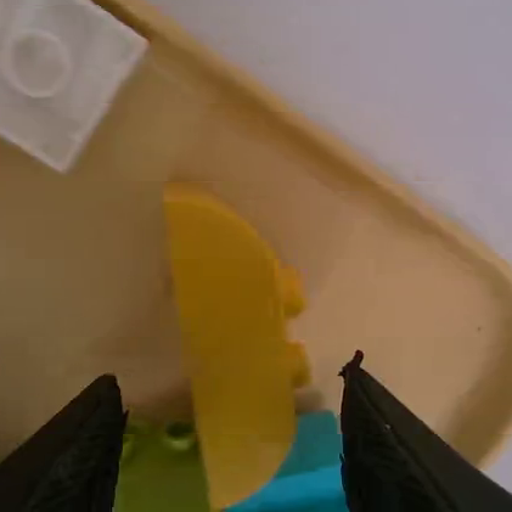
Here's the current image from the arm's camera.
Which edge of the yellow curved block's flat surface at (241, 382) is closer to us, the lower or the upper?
Upper
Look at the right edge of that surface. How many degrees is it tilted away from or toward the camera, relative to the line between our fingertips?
Away by 7 degrees
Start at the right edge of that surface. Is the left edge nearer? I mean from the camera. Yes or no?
Yes
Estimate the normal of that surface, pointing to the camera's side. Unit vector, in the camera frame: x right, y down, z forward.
(0.18, 0.21, -0.96)
